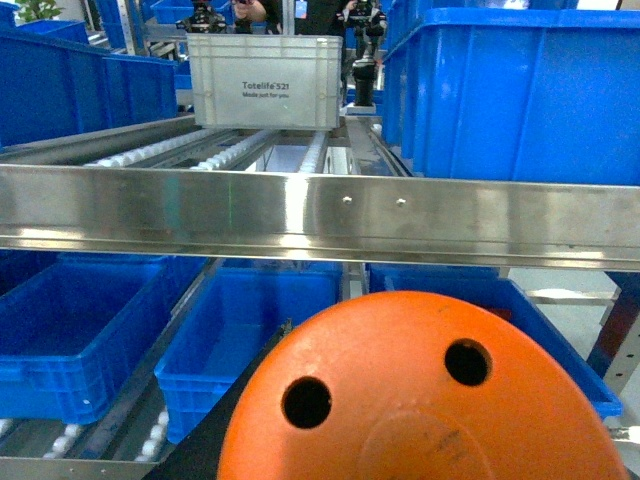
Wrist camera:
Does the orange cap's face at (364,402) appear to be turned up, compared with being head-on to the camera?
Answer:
yes
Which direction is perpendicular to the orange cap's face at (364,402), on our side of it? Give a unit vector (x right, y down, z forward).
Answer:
(-0.13, -0.58, -0.80)
